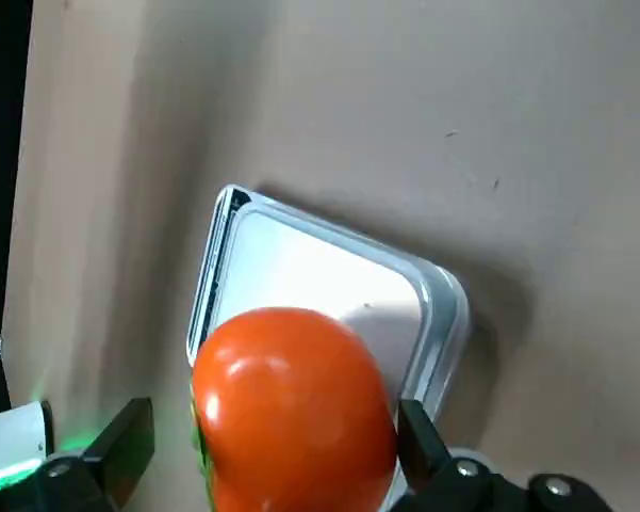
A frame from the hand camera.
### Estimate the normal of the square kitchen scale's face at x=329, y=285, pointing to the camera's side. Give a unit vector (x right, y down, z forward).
x=-0.70, y=-0.06, z=-0.71

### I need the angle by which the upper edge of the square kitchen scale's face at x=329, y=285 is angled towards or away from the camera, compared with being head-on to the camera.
Away by 1°

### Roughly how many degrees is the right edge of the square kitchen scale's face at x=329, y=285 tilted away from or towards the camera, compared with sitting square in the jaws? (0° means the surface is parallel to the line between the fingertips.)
Towards by 47°

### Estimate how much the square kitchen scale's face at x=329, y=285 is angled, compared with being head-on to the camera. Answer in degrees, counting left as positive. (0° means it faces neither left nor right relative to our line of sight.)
43

